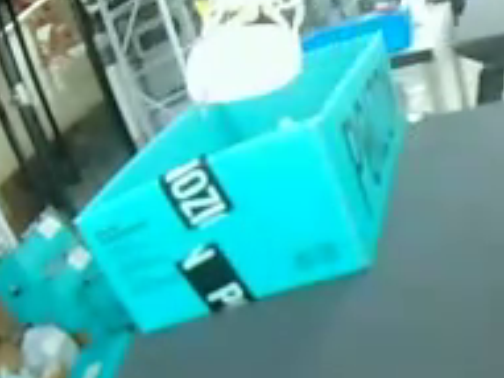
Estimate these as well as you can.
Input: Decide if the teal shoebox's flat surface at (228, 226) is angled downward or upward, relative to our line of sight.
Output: downward
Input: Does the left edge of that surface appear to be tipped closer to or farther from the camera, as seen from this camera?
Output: farther from the camera
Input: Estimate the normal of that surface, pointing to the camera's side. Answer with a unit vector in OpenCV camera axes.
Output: [-0.27, 0.44, -0.85]
